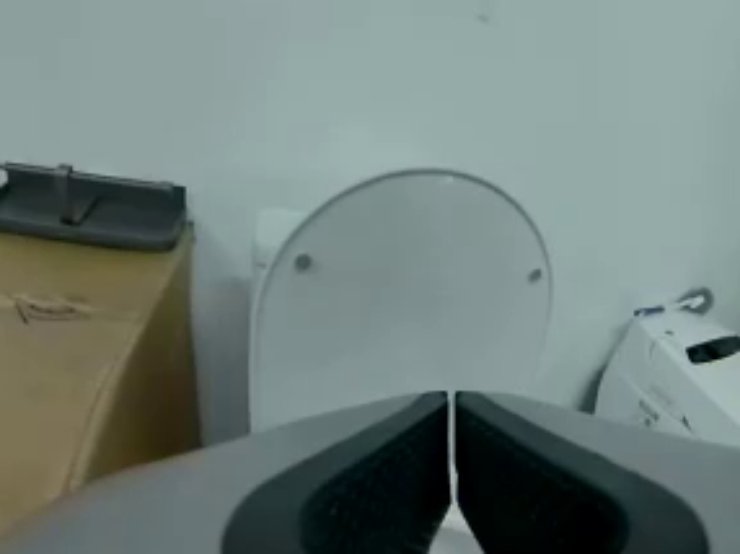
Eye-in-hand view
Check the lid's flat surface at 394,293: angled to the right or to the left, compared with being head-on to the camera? right
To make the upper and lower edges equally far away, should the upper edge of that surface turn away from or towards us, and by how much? turn it 23° away from us
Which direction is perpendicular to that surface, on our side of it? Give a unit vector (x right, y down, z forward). x=0.23, y=0.34, z=-0.91
